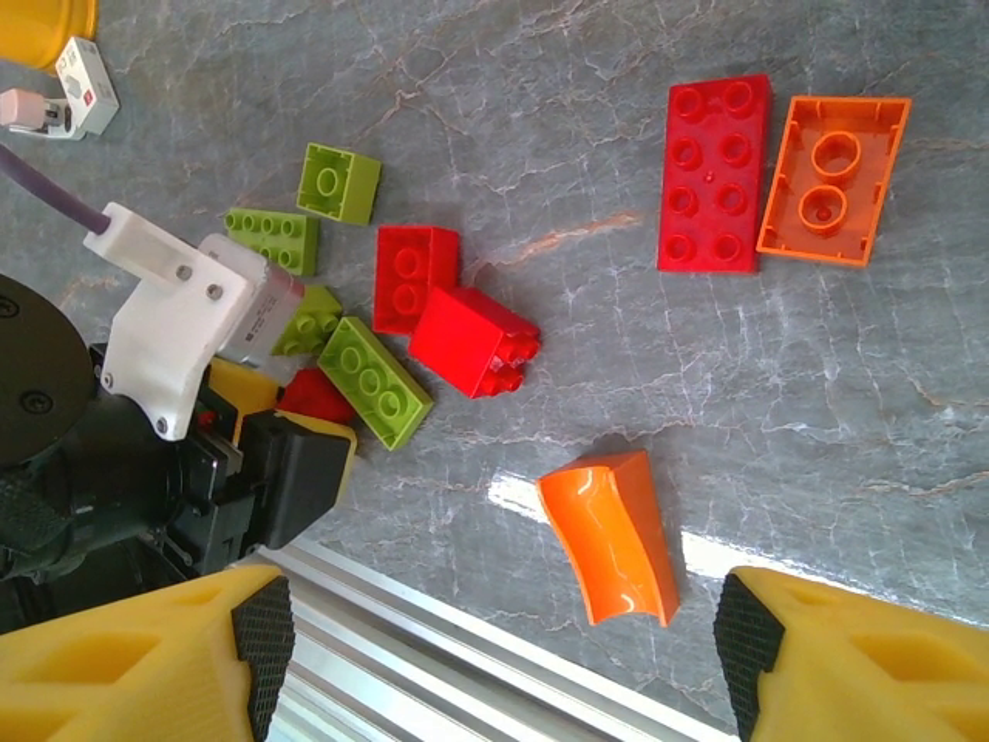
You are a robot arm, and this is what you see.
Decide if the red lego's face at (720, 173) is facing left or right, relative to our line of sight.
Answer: left
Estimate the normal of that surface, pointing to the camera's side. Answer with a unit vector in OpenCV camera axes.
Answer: x=-0.53, y=0.08, z=-0.84
